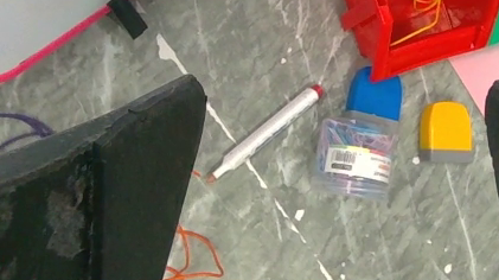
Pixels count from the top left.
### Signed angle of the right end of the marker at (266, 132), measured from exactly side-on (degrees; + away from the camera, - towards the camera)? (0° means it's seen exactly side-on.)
11

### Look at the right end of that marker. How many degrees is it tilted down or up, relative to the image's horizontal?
up by 39°

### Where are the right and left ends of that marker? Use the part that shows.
(321, 87) and (207, 181)

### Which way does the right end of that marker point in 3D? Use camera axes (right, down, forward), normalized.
[0.77, -0.62, 0.15]

